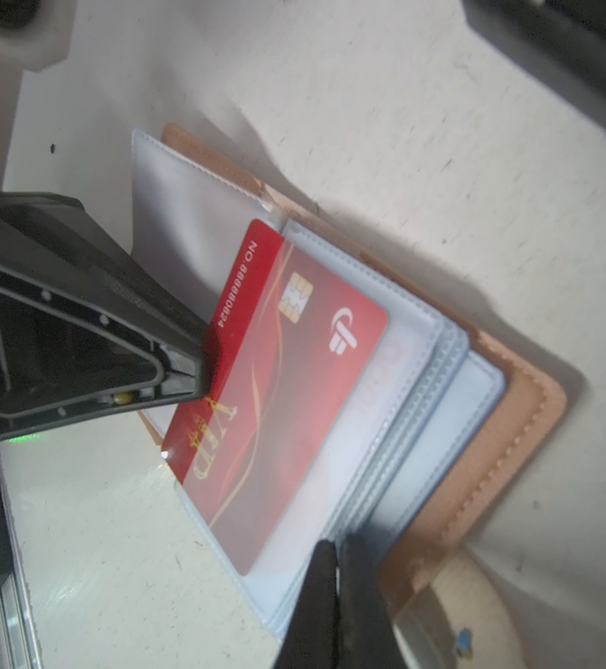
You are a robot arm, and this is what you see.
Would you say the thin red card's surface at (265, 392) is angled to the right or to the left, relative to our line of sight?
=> to the left
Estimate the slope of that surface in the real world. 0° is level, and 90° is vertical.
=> 2 degrees
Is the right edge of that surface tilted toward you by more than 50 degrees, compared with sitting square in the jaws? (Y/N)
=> N
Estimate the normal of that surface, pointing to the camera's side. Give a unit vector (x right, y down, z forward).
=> (-0.59, -0.03, -0.81)
